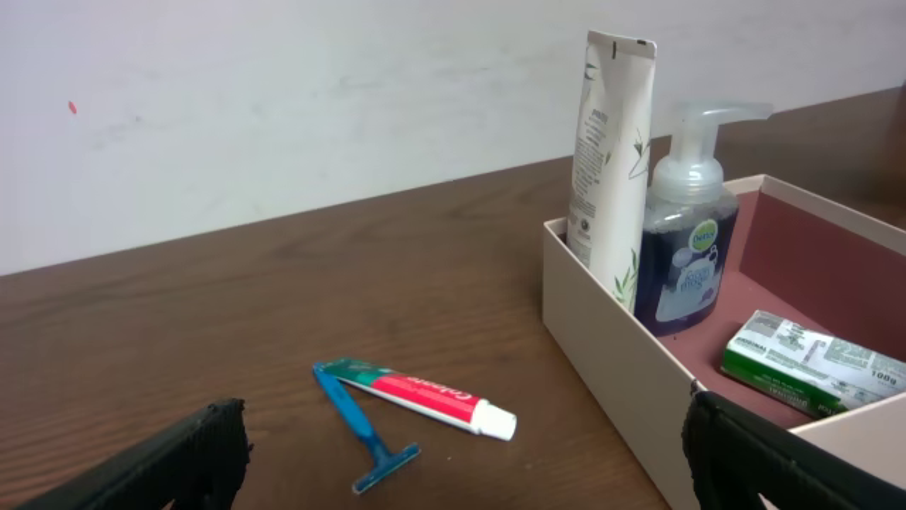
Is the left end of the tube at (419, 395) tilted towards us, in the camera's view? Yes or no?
No
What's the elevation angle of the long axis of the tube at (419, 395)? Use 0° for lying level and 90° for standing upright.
1°
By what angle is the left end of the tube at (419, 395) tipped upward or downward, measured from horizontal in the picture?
20° up
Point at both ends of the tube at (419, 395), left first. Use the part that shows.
(324, 361) and (515, 429)
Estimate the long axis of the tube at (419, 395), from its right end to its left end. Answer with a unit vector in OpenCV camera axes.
x=-0.88, y=-0.16, z=0.45
